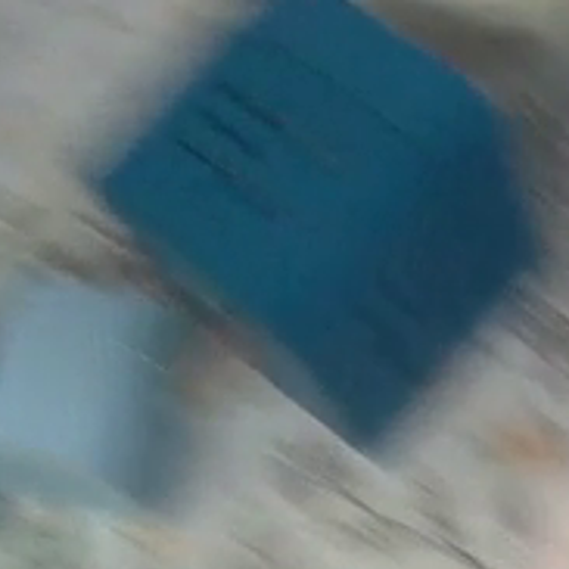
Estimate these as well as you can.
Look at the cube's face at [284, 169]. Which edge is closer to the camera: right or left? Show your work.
Normal (right, down, forward): x=-0.36, y=-0.48, z=-0.80
Result: The right edge.
